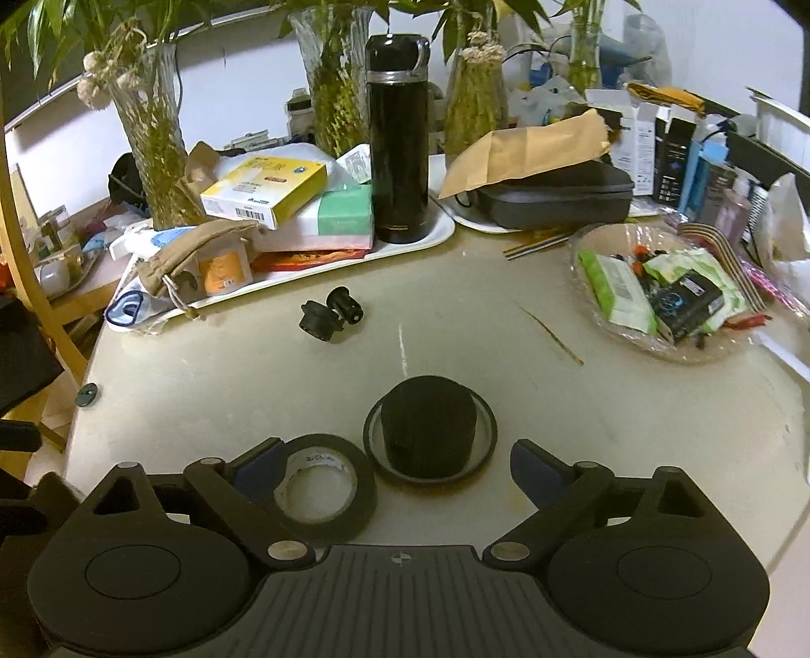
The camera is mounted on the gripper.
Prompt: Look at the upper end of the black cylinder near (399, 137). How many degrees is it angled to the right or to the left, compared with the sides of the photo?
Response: left by 1 degree

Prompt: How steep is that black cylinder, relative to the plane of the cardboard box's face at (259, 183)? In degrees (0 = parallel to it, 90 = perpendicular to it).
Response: 81 degrees

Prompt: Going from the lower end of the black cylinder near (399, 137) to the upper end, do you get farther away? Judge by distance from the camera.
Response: no

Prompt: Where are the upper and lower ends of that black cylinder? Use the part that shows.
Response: (397, 34) and (400, 243)

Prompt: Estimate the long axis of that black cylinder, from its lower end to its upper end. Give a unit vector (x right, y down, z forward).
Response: x=0.00, y=-0.74, z=-0.68

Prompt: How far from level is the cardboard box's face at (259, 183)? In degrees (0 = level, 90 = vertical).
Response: 10 degrees

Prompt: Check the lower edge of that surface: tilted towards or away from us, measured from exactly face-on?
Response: towards

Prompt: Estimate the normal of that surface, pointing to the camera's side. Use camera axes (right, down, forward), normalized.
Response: x=0.02, y=-0.62, z=-0.78

